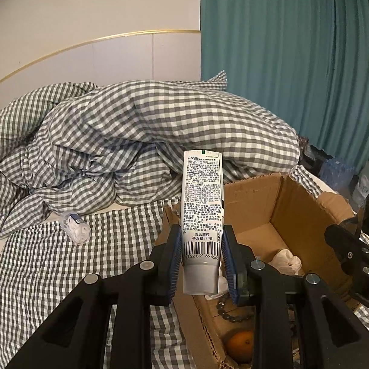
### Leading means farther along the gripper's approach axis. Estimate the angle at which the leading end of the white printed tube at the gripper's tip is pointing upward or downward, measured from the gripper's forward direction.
Up by 44°

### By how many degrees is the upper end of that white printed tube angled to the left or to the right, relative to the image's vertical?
Right by 1°

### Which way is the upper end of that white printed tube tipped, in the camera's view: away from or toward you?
Away

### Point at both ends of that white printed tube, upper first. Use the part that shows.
(202, 150) and (200, 295)

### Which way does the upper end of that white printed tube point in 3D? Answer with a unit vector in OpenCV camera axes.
[0.06, -0.86, 0.51]

